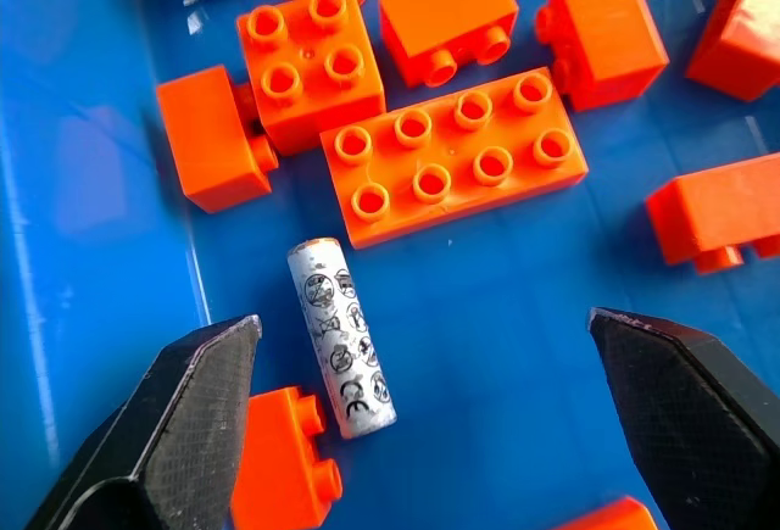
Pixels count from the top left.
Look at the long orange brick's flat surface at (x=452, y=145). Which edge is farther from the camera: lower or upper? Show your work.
Normal (right, down, forward): x=-0.02, y=-0.17, z=-0.98
Result: Upper

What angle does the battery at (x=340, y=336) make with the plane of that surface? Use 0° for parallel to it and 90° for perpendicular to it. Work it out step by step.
Ends: lower (x=371, y=433); upper (x=310, y=240)
Axis, upper to lower (right, down, forward): x=0.32, y=0.92, z=-0.23
Other normal: x=-0.02, y=-0.17, z=-0.98
Result: 4°

